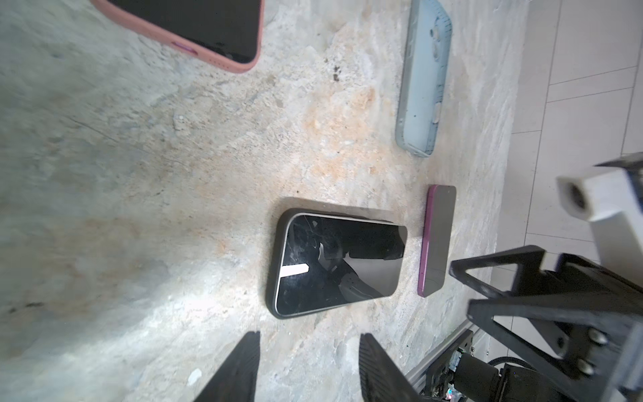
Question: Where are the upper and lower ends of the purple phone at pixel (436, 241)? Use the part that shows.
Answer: (442, 185) and (429, 299)

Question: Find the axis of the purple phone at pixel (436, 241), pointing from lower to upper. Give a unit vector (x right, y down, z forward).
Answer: [0.03, -0.99, -0.10]

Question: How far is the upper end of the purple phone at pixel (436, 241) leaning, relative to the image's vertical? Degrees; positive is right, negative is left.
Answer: 6

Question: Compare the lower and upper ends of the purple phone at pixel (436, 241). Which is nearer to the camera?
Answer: upper

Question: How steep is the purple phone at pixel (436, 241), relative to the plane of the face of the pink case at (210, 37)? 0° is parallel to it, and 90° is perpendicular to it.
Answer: 2°

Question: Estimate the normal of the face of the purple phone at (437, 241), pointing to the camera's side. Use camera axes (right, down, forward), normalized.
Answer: [0.64, 0.10, -0.76]

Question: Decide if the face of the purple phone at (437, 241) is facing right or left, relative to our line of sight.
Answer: right

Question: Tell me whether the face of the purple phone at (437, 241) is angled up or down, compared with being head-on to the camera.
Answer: down

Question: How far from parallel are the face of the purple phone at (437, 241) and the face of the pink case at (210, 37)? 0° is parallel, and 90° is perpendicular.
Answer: 2°

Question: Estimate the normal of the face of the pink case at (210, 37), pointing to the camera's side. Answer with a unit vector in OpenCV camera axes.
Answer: [0.65, 0.13, -0.75]

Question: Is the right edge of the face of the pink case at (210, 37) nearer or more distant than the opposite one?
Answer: more distant

